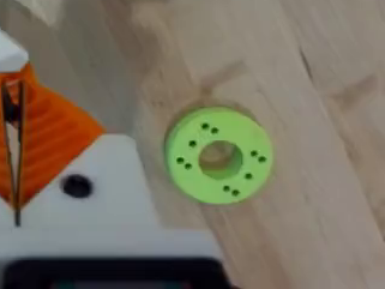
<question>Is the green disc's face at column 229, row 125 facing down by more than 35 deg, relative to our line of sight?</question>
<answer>No.</answer>
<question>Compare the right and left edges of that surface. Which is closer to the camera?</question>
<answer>Left.</answer>
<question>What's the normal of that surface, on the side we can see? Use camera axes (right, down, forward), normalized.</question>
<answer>x=0.24, y=0.35, z=-0.91</answer>
